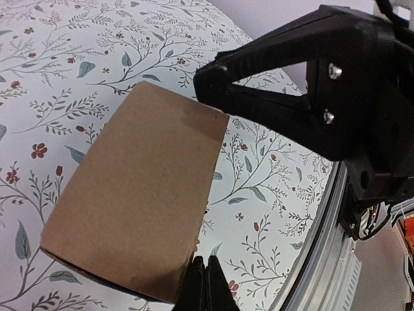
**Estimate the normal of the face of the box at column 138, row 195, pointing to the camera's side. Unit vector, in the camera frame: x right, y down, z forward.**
[0.34, -0.52, -0.78]

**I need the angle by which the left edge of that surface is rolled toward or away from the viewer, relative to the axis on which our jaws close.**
Toward by 20 deg.

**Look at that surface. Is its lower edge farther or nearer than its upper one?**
Nearer.

